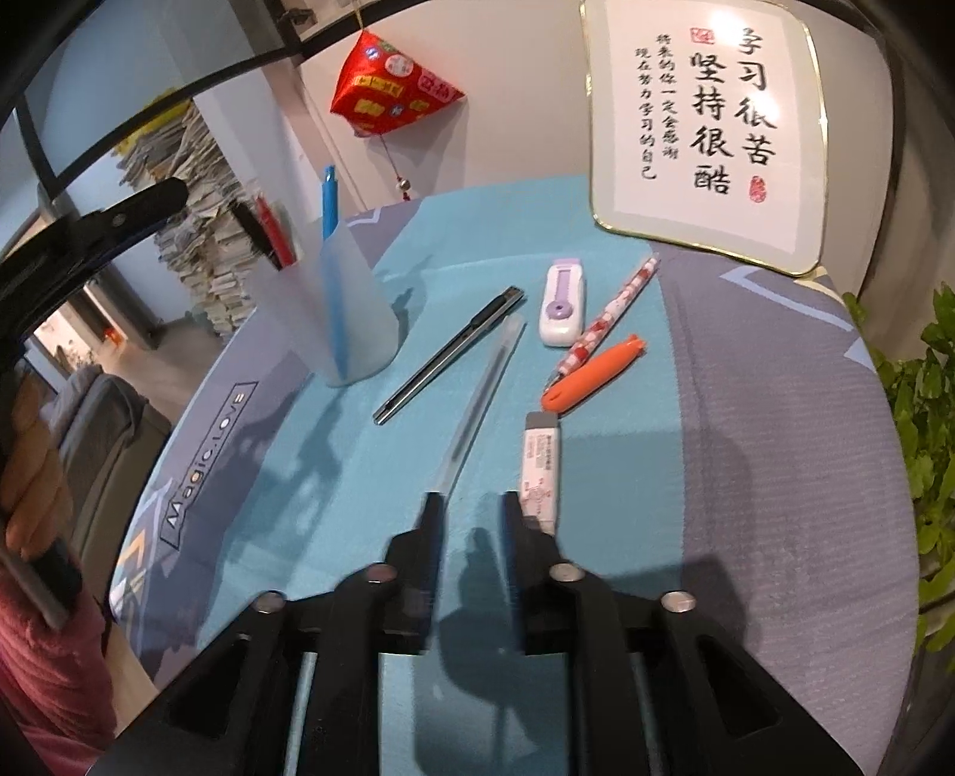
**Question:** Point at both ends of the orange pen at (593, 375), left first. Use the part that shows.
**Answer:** (543, 409) and (643, 340)

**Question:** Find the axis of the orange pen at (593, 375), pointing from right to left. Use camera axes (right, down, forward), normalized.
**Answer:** [-0.84, 0.53, -0.14]

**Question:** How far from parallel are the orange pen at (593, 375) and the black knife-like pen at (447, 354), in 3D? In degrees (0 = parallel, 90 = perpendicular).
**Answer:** 12°

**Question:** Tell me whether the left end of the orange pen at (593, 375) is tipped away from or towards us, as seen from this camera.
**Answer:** Towards

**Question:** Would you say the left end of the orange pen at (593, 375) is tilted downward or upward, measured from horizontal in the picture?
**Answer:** Down

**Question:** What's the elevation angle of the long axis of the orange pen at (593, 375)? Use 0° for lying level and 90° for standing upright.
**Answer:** 0°

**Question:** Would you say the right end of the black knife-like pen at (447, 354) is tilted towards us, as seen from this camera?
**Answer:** Nope

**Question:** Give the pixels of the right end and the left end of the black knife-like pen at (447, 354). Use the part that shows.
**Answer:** (520, 289) and (375, 423)

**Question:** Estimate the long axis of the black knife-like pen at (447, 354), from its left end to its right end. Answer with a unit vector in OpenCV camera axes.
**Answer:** [0.70, -0.68, 0.21]

